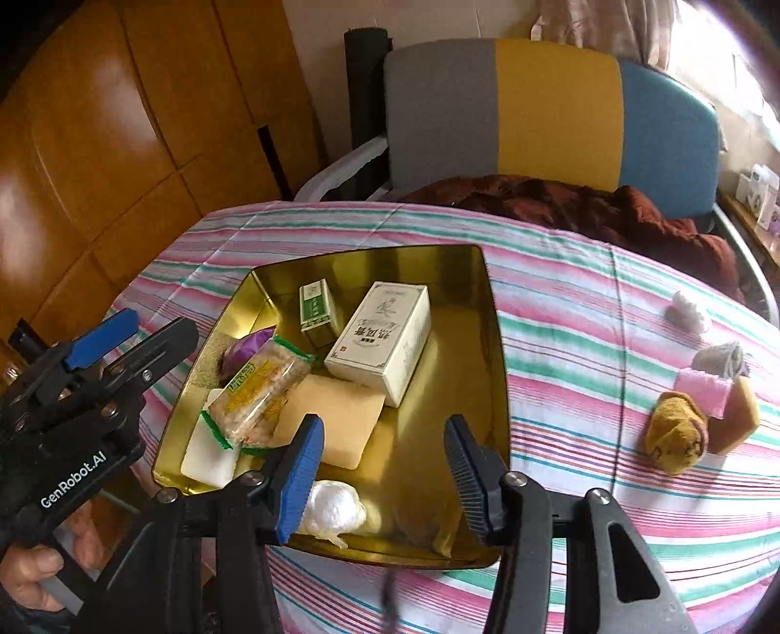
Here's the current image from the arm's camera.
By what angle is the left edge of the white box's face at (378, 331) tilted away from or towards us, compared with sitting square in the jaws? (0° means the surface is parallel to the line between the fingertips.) Away from us by 13 degrees.
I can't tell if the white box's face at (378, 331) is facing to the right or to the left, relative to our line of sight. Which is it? To the left.
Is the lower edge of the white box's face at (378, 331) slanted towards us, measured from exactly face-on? Yep.
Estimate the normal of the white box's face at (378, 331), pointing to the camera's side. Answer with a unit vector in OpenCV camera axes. (-0.21, -0.70, -0.68)
